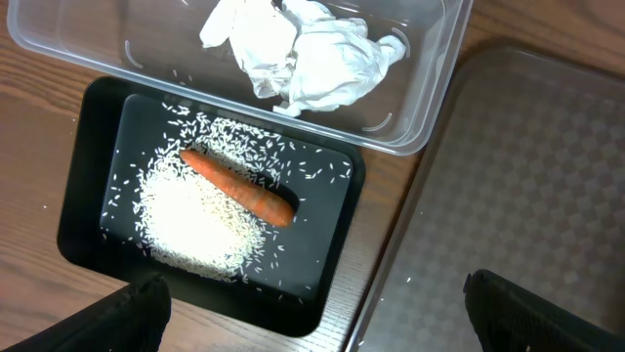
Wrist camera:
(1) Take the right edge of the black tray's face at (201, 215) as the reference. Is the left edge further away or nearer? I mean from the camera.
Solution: further away
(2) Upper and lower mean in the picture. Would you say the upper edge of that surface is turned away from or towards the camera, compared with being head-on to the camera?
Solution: towards the camera
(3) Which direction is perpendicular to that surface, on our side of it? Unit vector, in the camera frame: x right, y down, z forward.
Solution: [-0.10, 0.08, -0.99]
